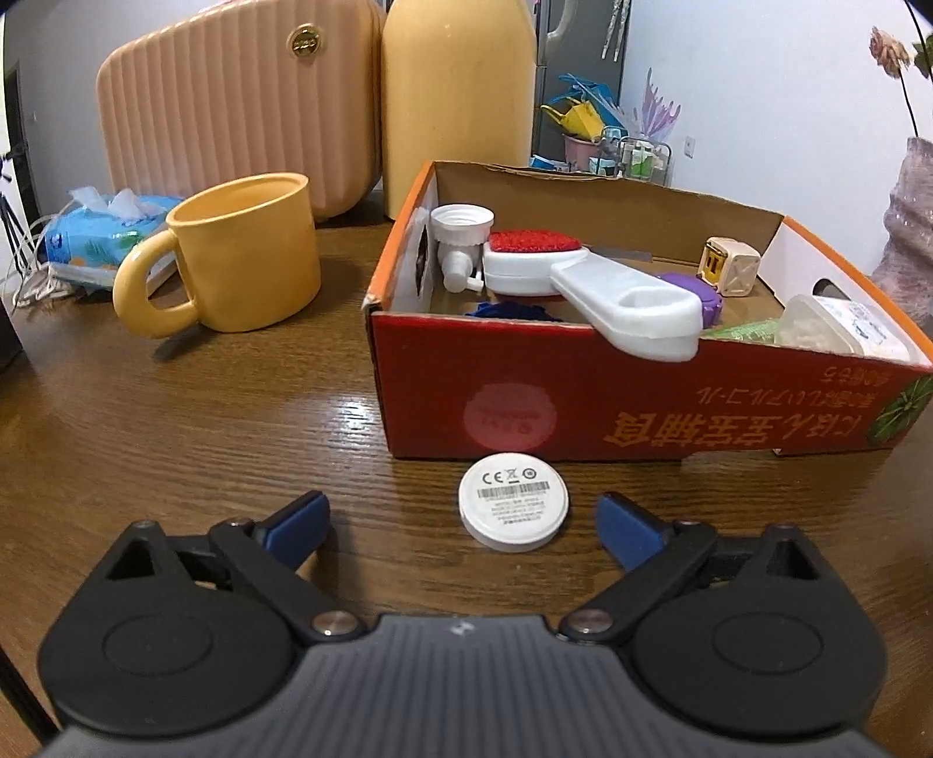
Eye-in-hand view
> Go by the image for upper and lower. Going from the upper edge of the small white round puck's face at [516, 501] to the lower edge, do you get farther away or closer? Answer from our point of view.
closer
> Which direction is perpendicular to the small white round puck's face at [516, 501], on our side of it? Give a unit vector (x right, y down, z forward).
[0.03, -0.73, -0.68]
